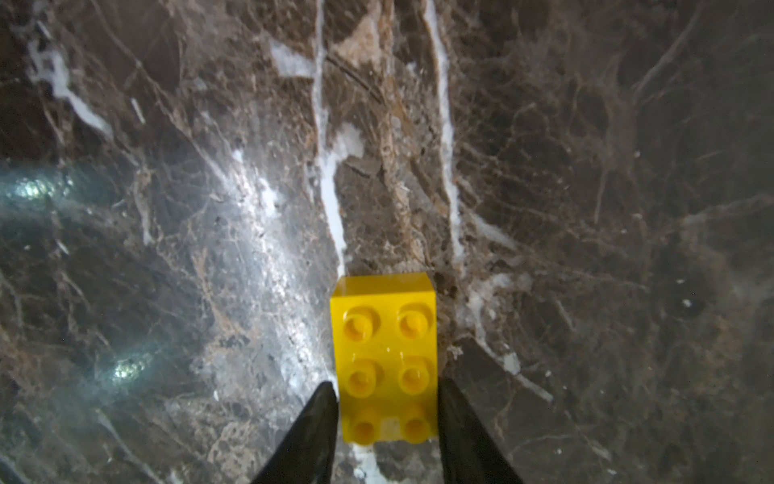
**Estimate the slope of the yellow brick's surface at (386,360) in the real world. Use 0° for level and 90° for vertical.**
3 deg

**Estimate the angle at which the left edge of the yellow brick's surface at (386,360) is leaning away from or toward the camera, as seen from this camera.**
4 deg toward the camera

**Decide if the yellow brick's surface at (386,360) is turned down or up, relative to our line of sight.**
Down

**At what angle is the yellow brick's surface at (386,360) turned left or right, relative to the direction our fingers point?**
3 deg right

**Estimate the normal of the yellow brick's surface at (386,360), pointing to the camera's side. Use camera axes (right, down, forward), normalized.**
[0.06, 0.14, -0.99]

